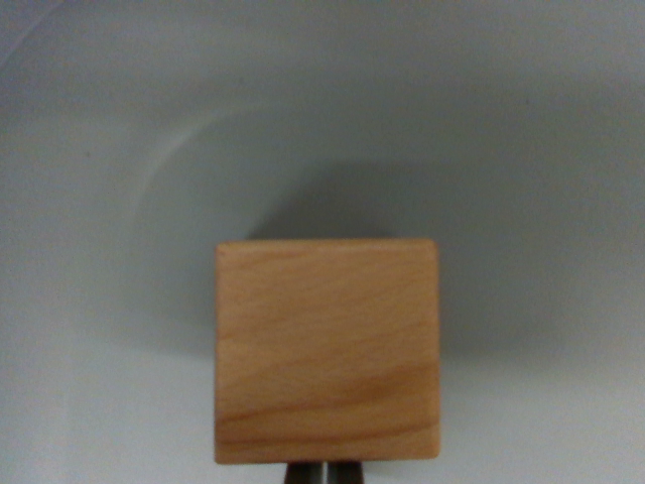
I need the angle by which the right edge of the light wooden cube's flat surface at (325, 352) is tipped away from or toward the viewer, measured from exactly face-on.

Away from the viewer by 1 degree

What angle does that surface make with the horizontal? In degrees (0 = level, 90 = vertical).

4 degrees

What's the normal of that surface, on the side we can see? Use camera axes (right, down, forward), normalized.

(0.02, -0.05, -1.00)

